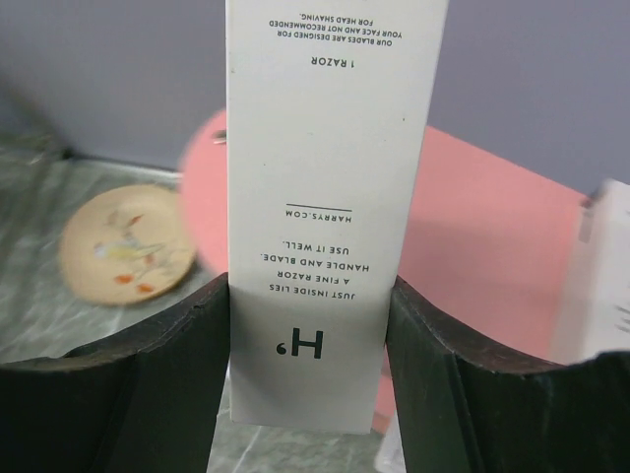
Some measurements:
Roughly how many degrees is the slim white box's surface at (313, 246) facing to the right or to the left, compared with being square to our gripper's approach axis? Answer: 2 degrees left
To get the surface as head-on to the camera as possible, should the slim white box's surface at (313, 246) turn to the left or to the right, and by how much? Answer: Turn it 4 degrees right
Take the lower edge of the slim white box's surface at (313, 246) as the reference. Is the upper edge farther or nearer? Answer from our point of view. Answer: Nearer
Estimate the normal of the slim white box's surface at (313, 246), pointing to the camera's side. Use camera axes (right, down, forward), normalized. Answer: [-0.07, 0.32, -0.95]
